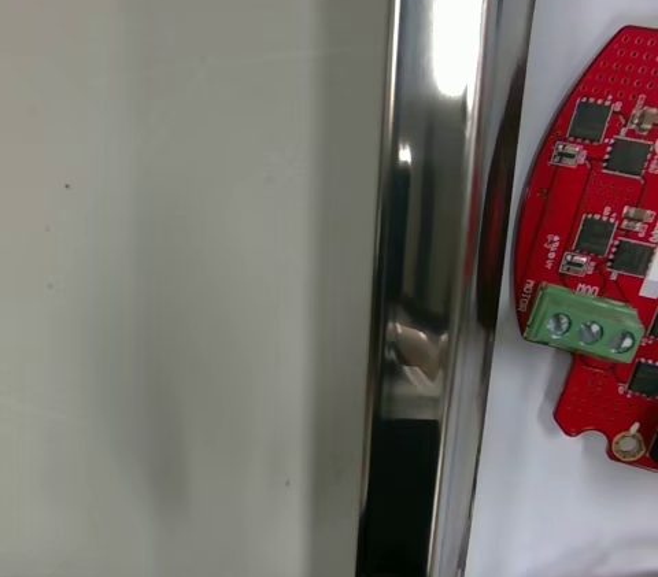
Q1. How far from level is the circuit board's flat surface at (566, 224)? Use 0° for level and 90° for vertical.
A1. 7 degrees.

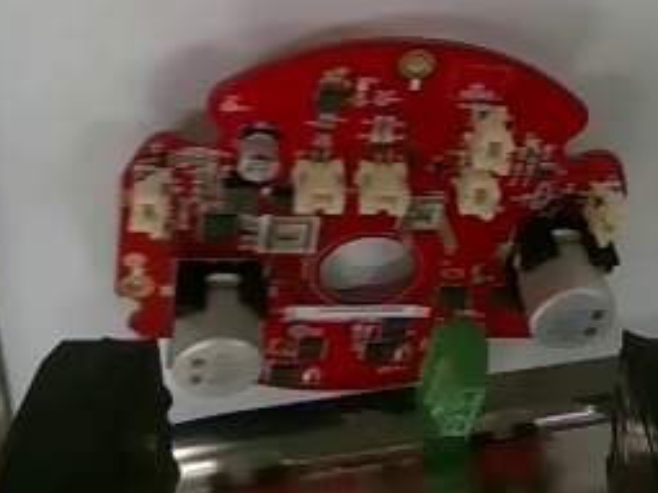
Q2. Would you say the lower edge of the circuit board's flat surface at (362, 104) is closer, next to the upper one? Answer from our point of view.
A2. No.

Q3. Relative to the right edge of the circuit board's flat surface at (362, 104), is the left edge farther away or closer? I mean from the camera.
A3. Closer.

